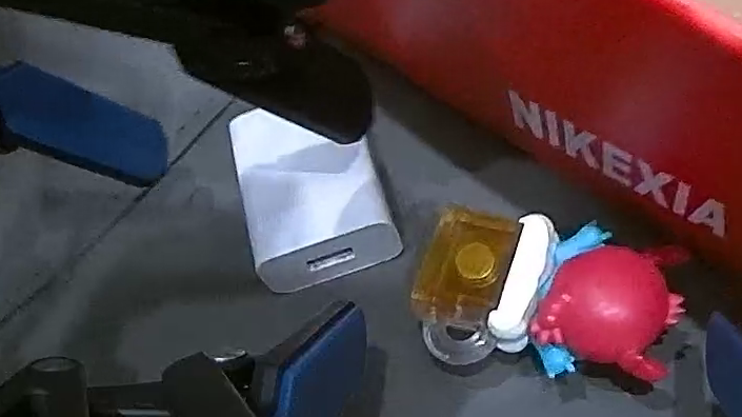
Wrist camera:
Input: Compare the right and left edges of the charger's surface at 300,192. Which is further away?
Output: left
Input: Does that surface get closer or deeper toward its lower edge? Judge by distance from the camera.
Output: closer
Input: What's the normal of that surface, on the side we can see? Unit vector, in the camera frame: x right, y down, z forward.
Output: [-0.23, -0.36, -0.91]
